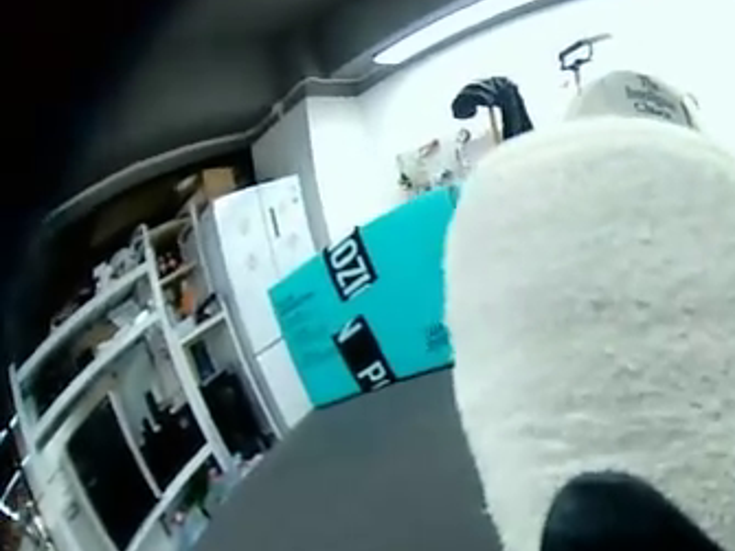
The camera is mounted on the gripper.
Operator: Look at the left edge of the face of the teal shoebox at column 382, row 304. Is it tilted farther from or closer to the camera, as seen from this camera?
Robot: farther
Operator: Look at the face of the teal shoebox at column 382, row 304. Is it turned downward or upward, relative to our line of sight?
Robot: down
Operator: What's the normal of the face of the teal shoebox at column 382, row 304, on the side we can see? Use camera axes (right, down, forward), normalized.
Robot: [-0.61, 0.26, -0.75]
